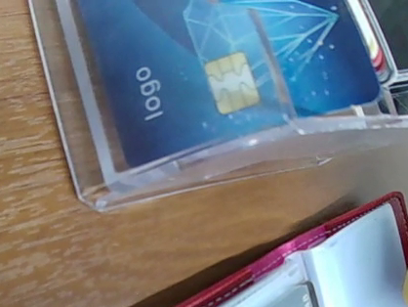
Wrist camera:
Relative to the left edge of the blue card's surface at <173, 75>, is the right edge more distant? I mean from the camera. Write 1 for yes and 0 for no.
0
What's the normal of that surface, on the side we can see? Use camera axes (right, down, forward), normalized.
[-0.46, -0.04, -0.89]
